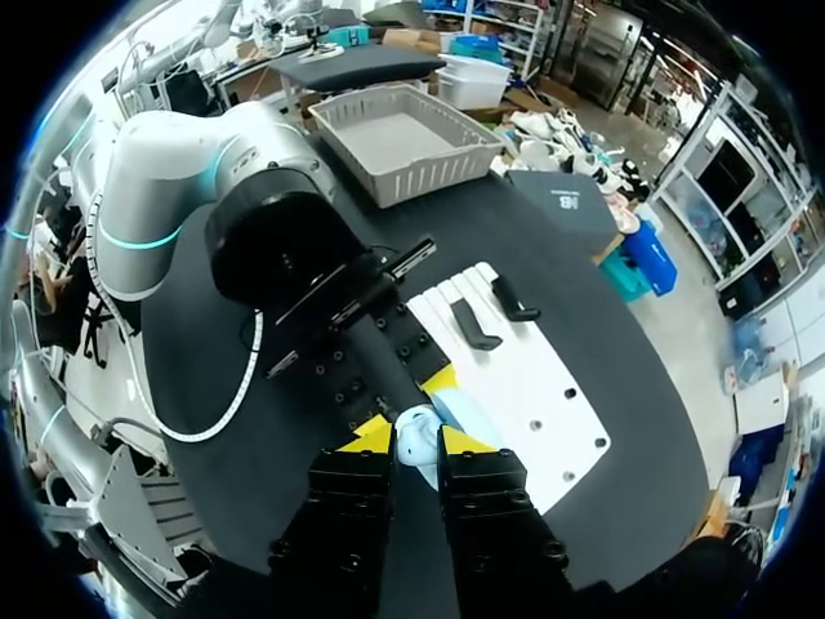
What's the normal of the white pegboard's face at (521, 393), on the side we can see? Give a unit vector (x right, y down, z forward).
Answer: [0.03, -0.42, -0.91]
